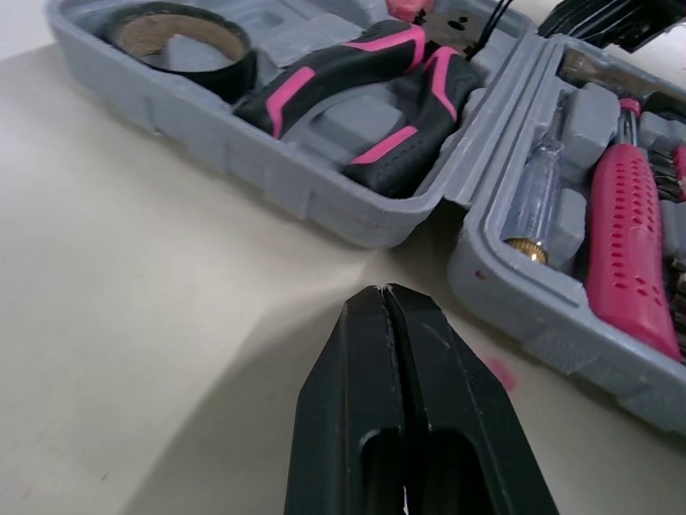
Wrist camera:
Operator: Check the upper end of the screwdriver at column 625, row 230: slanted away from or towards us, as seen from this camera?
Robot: away from us
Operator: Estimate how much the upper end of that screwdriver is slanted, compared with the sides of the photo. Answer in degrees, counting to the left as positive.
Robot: 4
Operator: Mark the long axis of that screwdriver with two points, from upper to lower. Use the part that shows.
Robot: column 616, row 100 and column 634, row 358
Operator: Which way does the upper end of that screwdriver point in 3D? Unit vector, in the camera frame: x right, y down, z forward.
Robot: (0.41, -0.63, 0.66)
